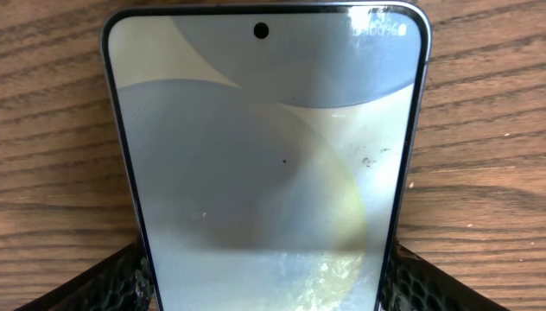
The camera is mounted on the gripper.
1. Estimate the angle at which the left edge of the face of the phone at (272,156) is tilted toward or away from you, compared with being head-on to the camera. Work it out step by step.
Normal (right, down, forward): (-0.01, 0.36, -0.93)
Result: 1 degree away
